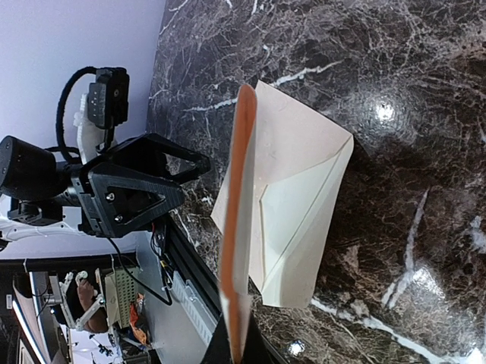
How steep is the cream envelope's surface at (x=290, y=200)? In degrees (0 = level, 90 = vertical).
1 deg
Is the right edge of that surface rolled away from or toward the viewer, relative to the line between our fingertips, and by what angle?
57 deg toward the viewer
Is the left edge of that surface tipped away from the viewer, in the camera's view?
yes
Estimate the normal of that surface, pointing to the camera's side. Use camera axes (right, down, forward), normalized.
[-0.82, -0.01, -0.57]
